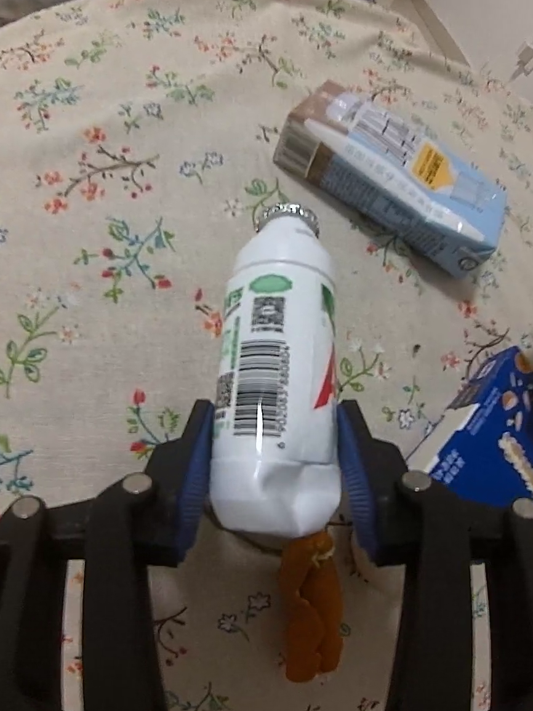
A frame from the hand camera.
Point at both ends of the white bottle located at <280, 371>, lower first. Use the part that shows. <278, 537> and <281, 204>
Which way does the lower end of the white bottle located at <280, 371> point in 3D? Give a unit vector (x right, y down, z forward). [-0.02, 0.95, -0.32]
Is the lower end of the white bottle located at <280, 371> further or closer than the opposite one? Closer.
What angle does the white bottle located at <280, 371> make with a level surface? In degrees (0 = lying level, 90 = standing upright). 3°.
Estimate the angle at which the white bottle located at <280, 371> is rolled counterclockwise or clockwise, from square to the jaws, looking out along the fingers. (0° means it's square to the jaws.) CW by 1°.
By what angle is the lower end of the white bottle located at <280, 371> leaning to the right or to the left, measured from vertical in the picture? Left by 1°.
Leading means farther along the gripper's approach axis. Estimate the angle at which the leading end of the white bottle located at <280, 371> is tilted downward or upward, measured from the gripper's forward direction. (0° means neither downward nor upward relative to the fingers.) Up by 50°.
